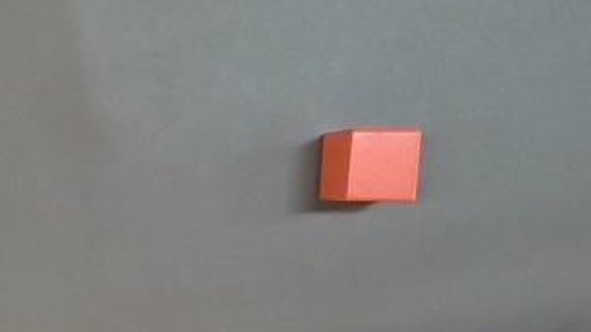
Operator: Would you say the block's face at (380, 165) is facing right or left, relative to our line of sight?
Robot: Right.
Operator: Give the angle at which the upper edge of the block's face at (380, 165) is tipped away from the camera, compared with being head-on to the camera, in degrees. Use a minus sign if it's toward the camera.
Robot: 7
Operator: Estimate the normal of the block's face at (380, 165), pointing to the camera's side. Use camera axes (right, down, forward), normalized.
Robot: x=0.32, y=-0.11, z=-0.94
